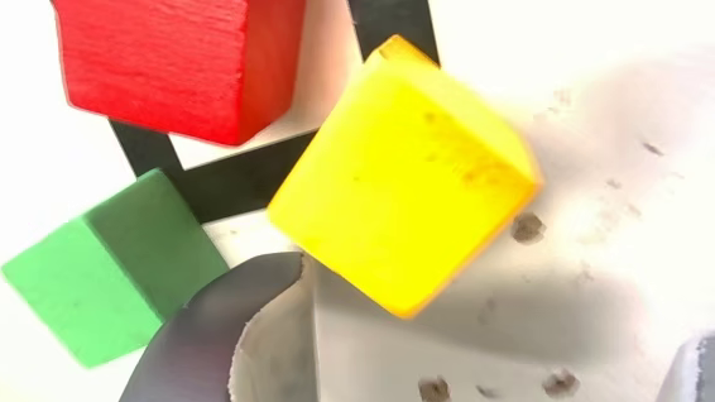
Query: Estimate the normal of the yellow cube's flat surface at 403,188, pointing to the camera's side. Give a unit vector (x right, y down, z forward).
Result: (-0.18, 0.33, -0.93)
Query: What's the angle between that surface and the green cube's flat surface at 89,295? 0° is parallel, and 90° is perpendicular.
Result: 2 degrees.
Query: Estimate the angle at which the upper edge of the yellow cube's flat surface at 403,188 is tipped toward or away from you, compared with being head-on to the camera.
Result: Toward by 18 degrees.
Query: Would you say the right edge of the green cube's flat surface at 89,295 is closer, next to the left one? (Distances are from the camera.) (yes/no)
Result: Yes.
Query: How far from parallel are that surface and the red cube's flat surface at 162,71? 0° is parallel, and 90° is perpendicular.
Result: 1 degree.
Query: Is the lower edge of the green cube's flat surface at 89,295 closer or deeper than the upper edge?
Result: Deeper.
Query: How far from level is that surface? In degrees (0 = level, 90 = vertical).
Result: 2 degrees.
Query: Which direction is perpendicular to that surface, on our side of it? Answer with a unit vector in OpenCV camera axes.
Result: (-0.15, 0.32, -0.93)
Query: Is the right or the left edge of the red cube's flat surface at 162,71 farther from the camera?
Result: Left.
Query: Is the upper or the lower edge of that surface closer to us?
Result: Upper.
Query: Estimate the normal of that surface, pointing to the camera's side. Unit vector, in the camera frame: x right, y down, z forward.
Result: (-0.17, 0.34, -0.93)
